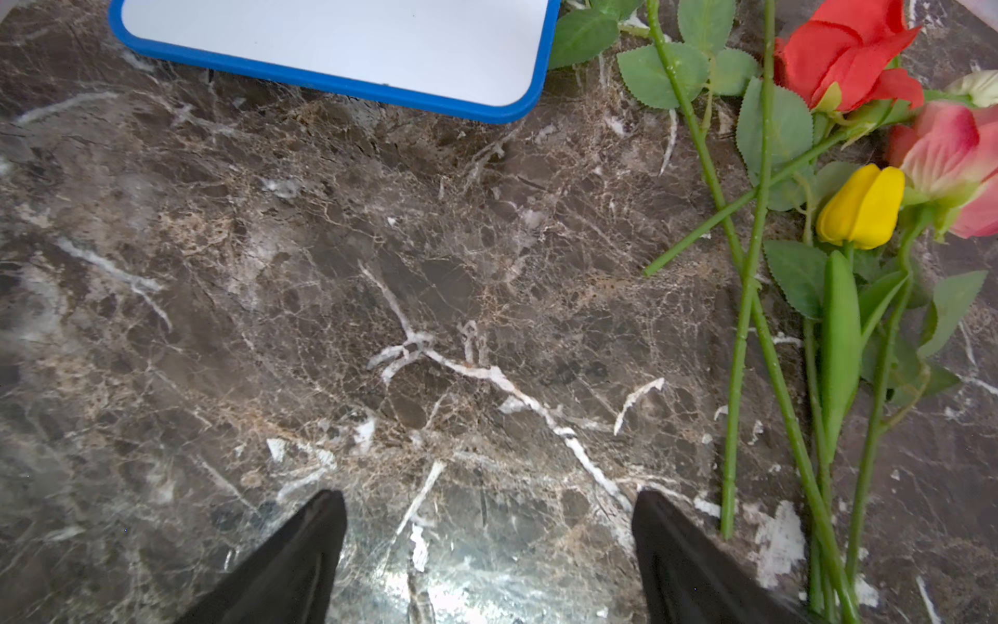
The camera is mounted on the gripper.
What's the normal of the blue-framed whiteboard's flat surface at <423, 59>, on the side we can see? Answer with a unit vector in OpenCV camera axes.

[0.00, -0.17, -0.99]

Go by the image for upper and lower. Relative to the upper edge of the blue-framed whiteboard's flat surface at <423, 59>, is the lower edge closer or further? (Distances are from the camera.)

Closer

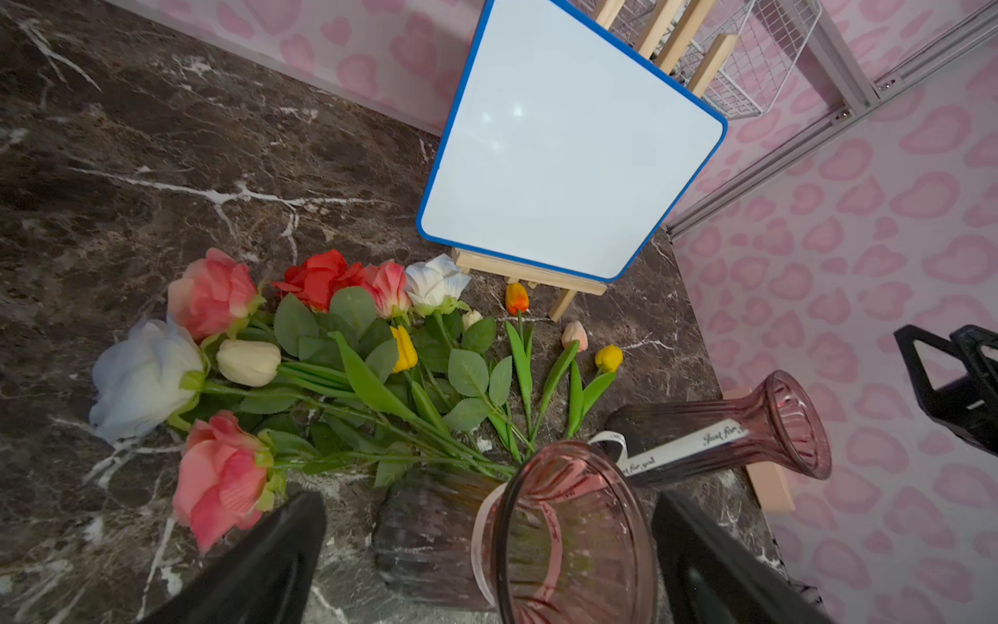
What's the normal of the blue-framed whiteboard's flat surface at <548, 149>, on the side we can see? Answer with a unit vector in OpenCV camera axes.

[0.23, 0.69, -0.69]

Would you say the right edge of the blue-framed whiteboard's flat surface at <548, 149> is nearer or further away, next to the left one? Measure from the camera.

Further away

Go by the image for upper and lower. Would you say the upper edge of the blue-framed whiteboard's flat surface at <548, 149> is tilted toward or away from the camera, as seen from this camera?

Toward

